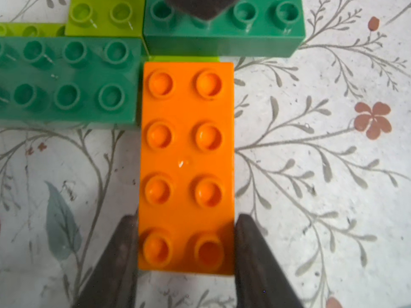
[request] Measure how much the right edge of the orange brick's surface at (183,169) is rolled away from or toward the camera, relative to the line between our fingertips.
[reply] toward the camera by 4°
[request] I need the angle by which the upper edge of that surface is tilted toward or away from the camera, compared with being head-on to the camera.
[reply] toward the camera by 7°
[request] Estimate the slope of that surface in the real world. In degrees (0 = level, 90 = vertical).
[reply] 7°
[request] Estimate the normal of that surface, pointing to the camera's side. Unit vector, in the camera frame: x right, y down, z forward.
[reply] [-0.02, 0.08, -1.00]
